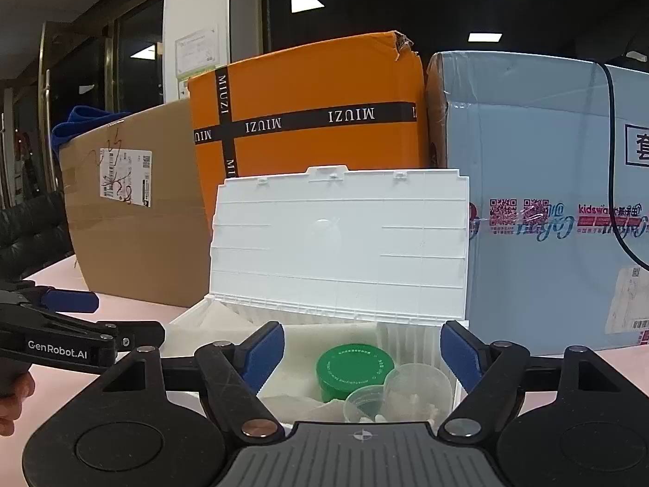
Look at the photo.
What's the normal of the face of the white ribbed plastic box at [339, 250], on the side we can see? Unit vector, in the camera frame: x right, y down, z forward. (-0.40, -0.10, -0.91)
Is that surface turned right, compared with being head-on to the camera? No.
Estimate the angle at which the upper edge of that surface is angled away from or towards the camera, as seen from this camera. Away by 5 degrees.
